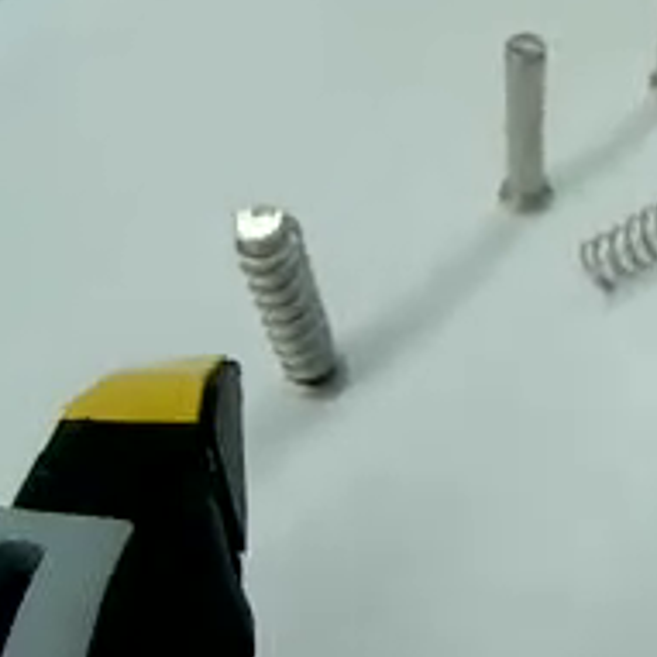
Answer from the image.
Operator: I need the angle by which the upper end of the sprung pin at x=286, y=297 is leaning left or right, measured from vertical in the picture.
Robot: 19 degrees left
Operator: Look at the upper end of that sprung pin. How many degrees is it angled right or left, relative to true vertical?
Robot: 2 degrees right
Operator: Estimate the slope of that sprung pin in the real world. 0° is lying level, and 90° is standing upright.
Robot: 88 degrees
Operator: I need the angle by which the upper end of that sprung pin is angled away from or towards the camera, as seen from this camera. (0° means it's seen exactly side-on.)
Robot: 49 degrees towards
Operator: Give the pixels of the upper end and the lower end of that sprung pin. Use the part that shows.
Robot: x=257, y=206 and x=319, y=386
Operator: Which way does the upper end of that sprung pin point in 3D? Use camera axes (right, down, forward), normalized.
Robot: [-0.17, -0.60, -0.78]
